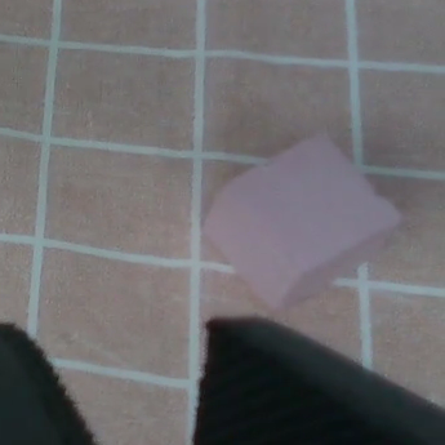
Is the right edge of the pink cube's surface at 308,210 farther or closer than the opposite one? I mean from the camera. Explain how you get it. Normal (right, down, forward): x=0.16, y=-0.39, z=-0.90
Result: farther
